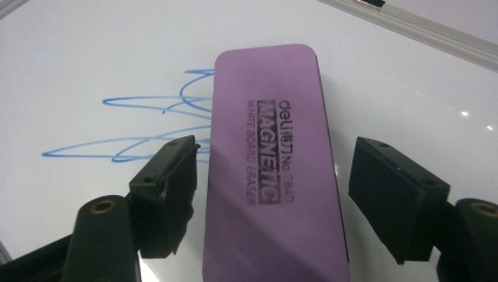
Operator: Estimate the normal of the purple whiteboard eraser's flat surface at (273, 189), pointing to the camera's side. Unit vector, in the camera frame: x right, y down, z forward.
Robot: [-0.13, -0.40, -0.91]
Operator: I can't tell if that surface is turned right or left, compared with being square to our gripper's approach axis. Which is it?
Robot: Left.
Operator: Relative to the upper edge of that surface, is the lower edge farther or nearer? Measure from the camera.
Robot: Nearer.
